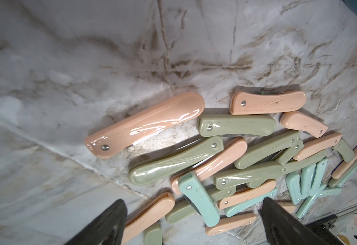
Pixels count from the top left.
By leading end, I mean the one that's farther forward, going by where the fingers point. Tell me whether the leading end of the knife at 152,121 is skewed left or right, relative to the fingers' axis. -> right
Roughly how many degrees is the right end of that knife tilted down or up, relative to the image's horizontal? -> 25° up
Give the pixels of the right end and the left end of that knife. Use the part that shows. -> 202,97 and 89,151
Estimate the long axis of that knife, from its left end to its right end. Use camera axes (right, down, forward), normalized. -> x=0.91, y=-0.42, z=0.02
